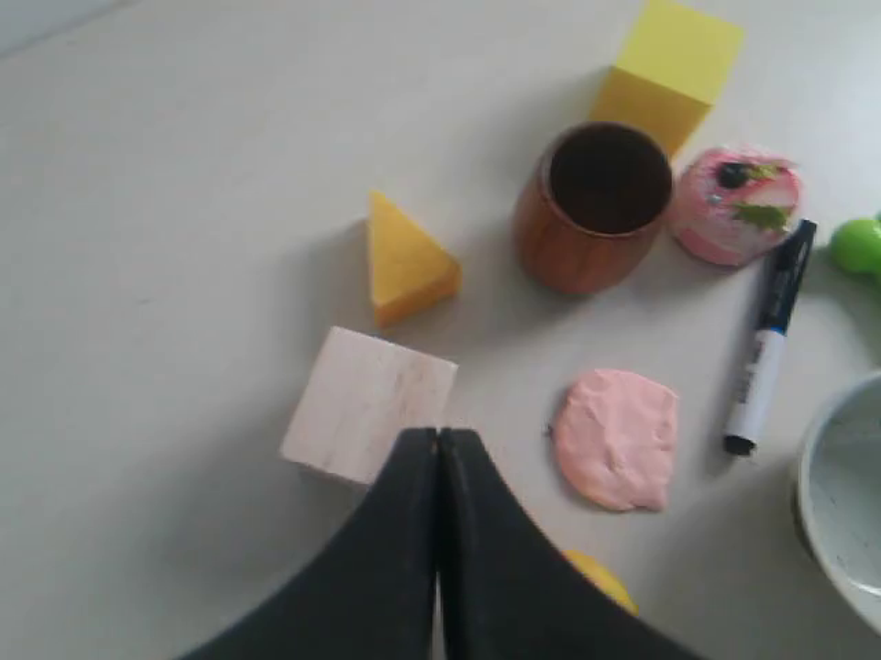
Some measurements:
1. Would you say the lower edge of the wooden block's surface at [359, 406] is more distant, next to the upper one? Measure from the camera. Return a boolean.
False
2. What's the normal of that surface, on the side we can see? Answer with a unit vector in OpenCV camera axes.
[0.03, -0.32, -0.95]
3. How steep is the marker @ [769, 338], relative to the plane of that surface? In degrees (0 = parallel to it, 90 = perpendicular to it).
3 deg.
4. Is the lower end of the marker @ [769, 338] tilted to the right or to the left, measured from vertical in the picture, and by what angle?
To the left by 15 deg.
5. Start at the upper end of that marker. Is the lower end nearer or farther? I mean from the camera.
Nearer.
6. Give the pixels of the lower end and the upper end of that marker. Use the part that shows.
[738, 455] and [801, 218]
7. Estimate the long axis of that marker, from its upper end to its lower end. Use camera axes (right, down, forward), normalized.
[-0.41, 0.84, -0.36]
